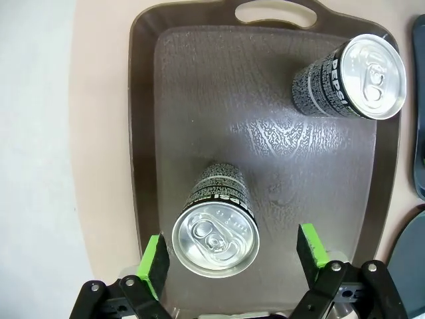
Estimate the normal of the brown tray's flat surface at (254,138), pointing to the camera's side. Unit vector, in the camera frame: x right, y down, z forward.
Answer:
[-0.05, 0.20, -0.98]
